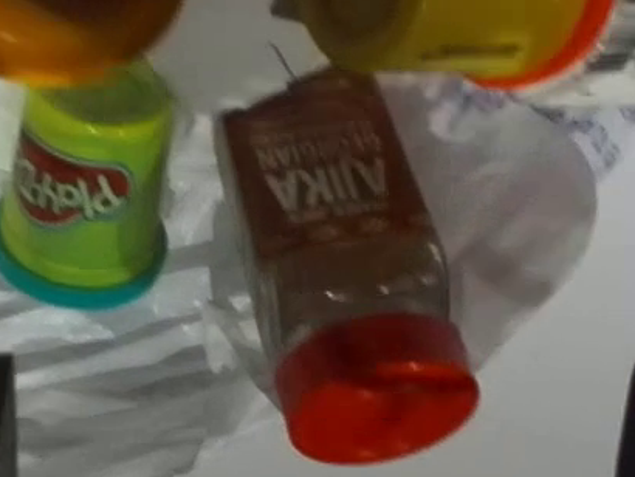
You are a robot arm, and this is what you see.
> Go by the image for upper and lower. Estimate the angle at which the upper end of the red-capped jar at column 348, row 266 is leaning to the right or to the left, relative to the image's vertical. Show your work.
Ends: upper column 304, row 78; lower column 393, row 458
Result: to the left by 13 degrees
